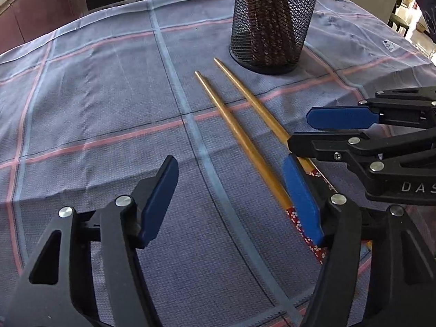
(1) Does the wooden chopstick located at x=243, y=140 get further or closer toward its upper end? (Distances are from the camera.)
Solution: further
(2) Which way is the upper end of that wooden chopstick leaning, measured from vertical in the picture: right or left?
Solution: left
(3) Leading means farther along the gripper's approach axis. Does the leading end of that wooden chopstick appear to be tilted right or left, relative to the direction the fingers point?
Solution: left
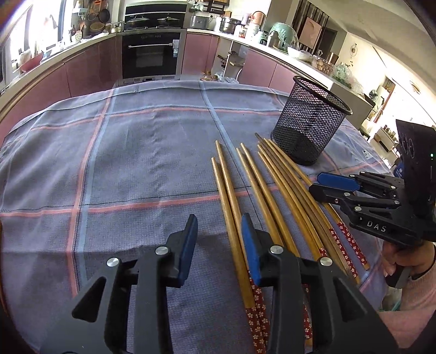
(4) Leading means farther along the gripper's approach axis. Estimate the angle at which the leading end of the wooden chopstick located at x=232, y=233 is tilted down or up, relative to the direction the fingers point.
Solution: up by 37 degrees
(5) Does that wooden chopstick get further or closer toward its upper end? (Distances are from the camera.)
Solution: further
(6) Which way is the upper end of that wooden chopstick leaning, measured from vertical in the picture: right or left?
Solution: left
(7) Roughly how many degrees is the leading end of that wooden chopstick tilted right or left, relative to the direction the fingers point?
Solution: left by 14 degrees
